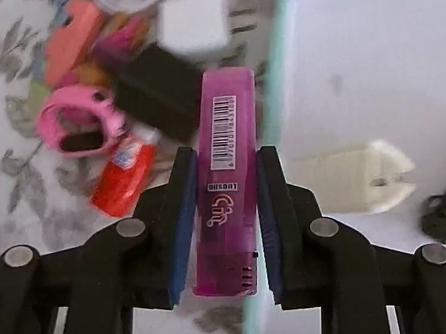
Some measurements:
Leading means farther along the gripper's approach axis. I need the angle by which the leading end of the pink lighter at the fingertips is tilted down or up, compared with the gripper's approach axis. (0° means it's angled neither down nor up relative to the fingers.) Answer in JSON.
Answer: {"direction": "up", "degrees": 50}
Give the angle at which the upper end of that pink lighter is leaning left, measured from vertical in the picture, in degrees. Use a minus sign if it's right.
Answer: -2
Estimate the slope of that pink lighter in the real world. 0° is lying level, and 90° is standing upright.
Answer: 1 degree
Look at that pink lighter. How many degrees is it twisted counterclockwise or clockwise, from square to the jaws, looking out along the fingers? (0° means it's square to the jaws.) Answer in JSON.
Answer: {"direction": "clockwise", "degrees": 2}
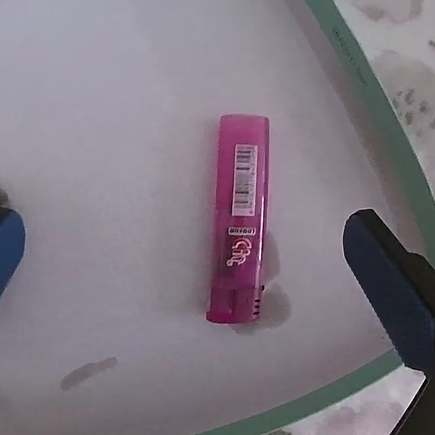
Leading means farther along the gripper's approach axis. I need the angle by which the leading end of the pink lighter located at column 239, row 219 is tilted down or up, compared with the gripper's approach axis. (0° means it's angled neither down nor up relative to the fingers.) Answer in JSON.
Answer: {"direction": "up", "degrees": 59}
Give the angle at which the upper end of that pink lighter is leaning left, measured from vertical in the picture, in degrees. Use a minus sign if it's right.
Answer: -3
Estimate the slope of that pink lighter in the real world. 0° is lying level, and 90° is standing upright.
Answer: 1 degree
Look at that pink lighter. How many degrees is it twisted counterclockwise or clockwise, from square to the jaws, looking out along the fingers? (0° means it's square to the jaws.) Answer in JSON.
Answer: {"direction": "clockwise", "degrees": 4}
